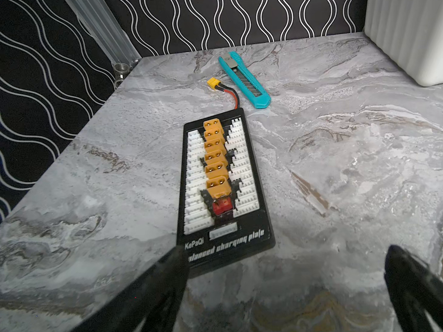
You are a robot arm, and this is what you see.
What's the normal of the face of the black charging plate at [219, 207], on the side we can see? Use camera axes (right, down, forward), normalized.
(-0.33, -0.59, -0.74)
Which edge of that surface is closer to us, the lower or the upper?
Lower.
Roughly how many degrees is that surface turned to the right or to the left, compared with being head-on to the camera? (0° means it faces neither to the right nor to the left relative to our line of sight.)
Left by 23 degrees.
